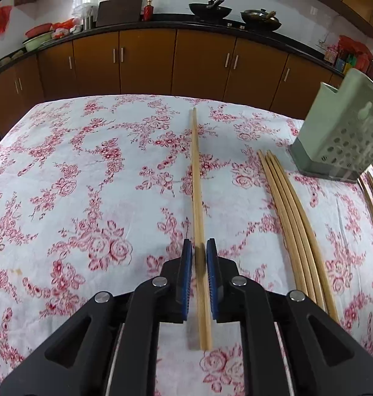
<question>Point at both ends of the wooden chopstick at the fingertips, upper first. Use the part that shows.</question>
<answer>(193, 107) and (205, 350)</answer>
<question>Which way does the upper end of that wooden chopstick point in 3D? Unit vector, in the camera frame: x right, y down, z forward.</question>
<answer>(-0.01, -0.81, 0.59)</answer>
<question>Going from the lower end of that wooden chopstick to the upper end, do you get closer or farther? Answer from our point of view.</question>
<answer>Farther.</answer>
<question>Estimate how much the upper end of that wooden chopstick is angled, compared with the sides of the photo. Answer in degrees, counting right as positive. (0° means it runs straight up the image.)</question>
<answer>-3</answer>
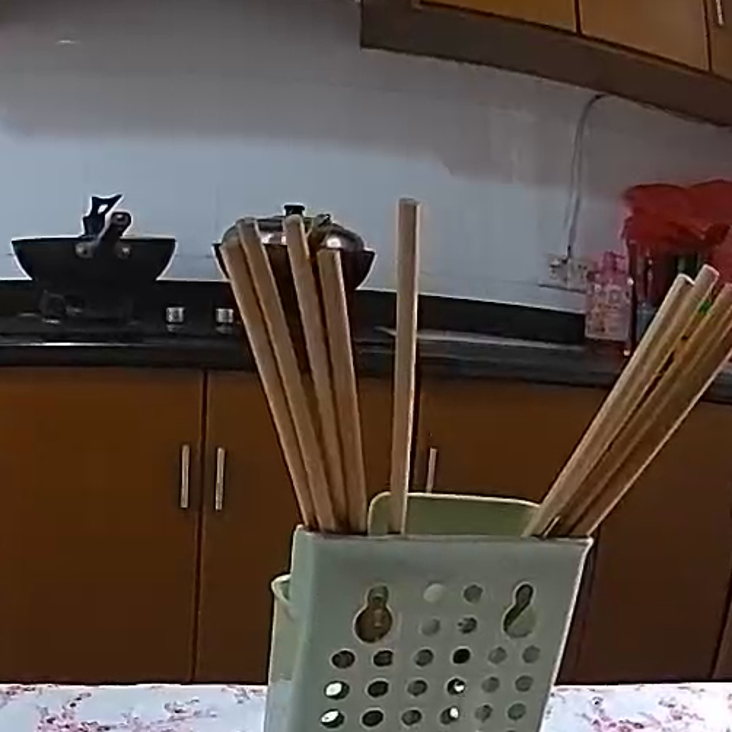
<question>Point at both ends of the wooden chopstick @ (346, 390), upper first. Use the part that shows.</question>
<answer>(328, 246) and (359, 534)</answer>
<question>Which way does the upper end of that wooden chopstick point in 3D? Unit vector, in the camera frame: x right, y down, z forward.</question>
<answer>(-0.07, -0.87, -0.48)</answer>
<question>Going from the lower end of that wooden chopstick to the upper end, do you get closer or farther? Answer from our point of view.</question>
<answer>Closer.</answer>
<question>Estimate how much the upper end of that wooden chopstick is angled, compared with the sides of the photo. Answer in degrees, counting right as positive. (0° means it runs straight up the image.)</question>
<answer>-6</answer>
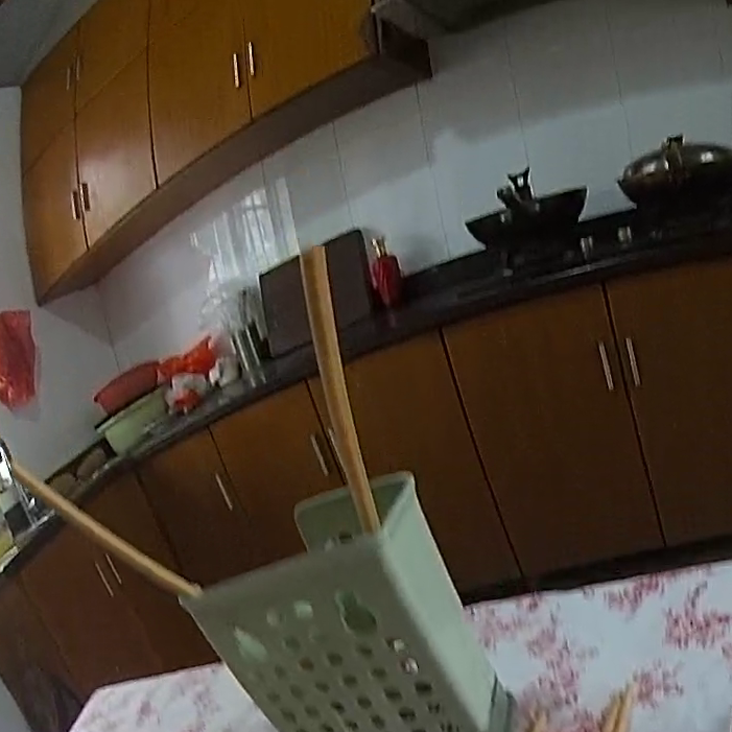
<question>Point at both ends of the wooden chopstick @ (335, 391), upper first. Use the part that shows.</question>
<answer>(312, 247) and (372, 534)</answer>
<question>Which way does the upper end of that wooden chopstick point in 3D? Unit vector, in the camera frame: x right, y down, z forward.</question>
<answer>(-0.17, -0.82, -0.55)</answer>
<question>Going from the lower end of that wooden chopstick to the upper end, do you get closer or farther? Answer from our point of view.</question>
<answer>Closer.</answer>
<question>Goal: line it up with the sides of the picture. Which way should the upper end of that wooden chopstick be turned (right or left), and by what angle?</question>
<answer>Turn it 12° right.</answer>
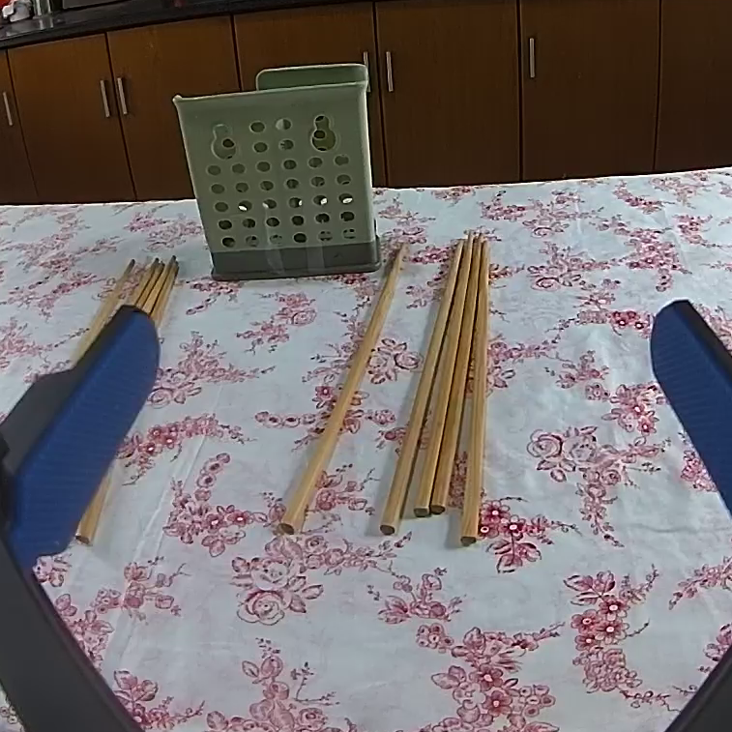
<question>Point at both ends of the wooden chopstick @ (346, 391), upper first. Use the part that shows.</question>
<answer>(405, 247) and (287, 533)</answer>
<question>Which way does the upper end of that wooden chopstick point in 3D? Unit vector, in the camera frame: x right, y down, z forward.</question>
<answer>(0.25, -0.65, 0.72)</answer>
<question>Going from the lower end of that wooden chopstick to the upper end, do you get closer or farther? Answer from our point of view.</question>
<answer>Farther.</answer>
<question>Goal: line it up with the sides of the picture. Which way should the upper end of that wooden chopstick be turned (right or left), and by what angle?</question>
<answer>Turn it 22° left.</answer>
